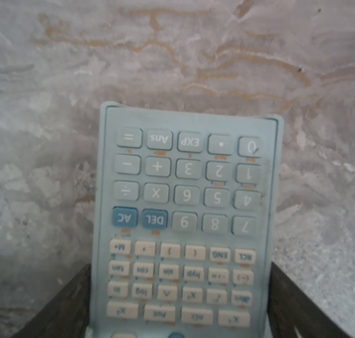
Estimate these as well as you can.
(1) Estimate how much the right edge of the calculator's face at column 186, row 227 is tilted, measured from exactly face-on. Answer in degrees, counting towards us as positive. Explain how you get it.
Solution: Normal (right, down, forward): x=0.01, y=0.03, z=-1.00
Result: -4
